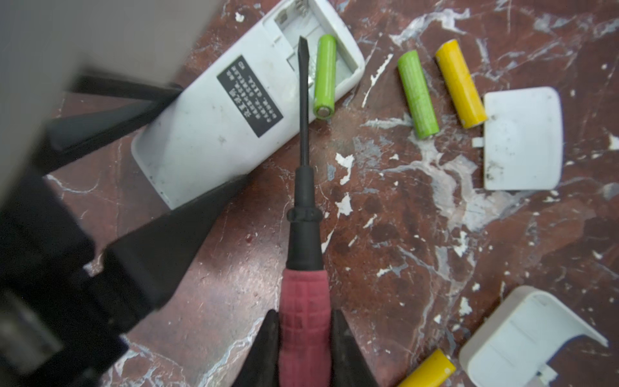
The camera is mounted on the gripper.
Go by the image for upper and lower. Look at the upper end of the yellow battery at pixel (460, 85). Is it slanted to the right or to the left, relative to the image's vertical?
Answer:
left
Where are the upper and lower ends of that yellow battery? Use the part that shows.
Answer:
(445, 42) and (475, 125)
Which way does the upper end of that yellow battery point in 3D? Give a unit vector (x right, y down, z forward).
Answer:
(-0.33, -0.94, 0.03)
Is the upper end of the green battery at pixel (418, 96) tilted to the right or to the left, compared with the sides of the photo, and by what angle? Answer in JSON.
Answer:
{"direction": "left", "degrees": 16}
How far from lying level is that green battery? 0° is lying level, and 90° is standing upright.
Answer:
0°
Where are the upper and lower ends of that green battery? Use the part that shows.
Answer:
(405, 53) and (429, 136)
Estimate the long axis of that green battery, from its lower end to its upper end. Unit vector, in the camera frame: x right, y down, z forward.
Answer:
(-0.27, -0.96, 0.04)
